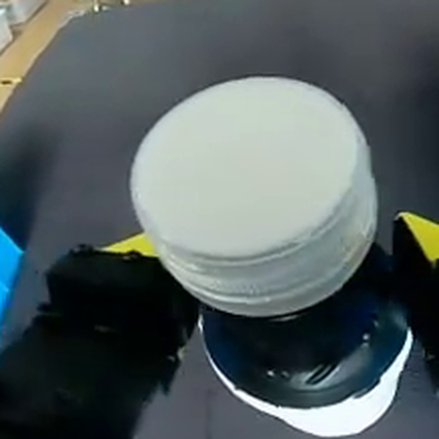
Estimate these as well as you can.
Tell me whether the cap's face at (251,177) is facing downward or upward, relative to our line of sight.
Up
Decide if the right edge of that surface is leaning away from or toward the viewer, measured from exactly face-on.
Toward
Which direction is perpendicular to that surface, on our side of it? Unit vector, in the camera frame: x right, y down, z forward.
(-0.27, -0.49, -0.83)
